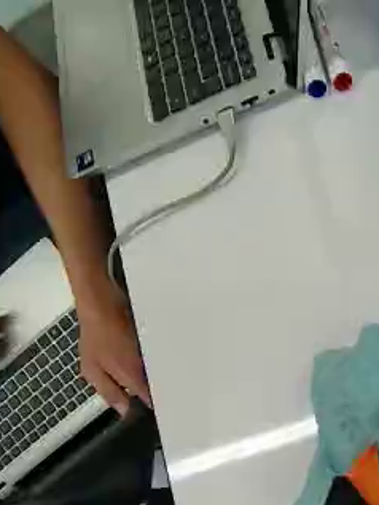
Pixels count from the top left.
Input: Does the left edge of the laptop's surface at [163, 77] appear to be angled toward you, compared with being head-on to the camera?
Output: no
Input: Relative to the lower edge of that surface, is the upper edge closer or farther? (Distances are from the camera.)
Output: farther
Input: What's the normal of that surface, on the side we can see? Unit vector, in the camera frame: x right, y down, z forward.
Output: [-0.56, -0.42, -0.71]
